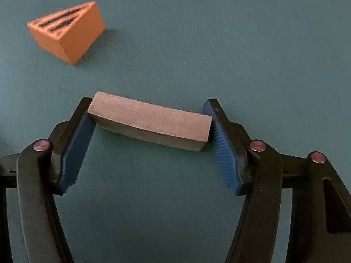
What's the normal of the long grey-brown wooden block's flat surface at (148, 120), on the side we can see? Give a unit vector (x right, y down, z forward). [0.06, -0.26, -0.96]
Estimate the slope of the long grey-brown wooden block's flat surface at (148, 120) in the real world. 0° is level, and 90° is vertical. 5 deg
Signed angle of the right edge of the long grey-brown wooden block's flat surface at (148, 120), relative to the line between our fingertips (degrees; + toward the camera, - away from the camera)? 3
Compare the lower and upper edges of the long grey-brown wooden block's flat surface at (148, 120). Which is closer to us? Lower
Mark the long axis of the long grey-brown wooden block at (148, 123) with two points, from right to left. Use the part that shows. (209, 136) and (88, 106)
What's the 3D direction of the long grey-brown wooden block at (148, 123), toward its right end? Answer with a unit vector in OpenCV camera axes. [0.97, 0.23, 0.00]
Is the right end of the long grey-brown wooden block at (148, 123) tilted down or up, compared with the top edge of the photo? Down
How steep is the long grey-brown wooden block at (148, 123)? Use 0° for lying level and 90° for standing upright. 4 deg
